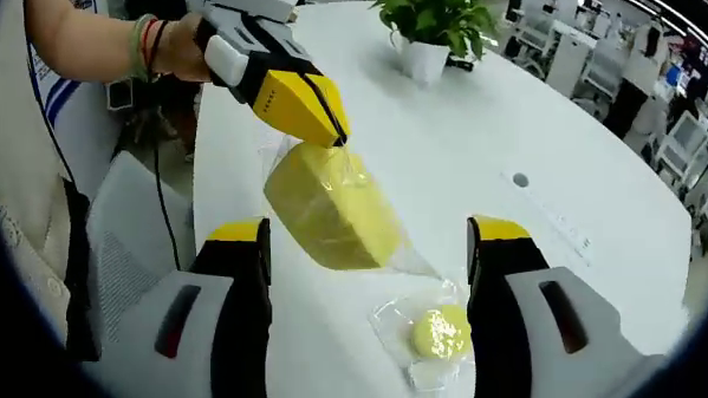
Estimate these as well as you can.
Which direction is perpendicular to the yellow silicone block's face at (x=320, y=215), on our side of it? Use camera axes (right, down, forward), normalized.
x=-0.54, y=0.46, z=-0.70
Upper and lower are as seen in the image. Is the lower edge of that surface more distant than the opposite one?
Yes.
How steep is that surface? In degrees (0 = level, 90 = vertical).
72°.
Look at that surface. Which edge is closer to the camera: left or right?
Right.
